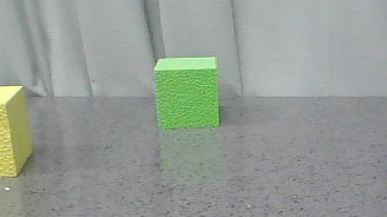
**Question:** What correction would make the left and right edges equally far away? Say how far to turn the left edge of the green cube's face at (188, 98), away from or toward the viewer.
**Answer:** turn it 1 degree toward the viewer

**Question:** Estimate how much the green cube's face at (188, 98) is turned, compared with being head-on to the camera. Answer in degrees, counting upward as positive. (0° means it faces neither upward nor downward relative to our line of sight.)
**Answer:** -16

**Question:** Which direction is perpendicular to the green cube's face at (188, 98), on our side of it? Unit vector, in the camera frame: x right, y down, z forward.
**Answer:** (-0.01, 0.29, -0.96)

